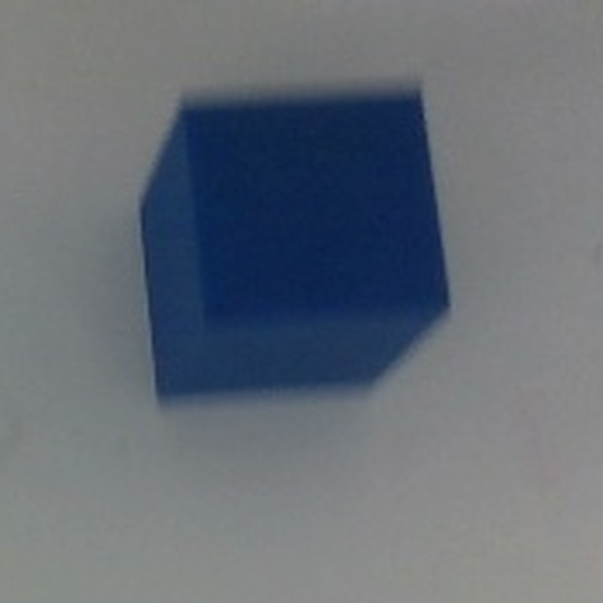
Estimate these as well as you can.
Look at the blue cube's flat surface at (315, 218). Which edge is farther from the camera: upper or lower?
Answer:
The upper edge
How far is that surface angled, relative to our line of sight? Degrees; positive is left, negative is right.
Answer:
-12
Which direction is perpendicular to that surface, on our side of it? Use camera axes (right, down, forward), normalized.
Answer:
(0.19, -0.37, -0.91)
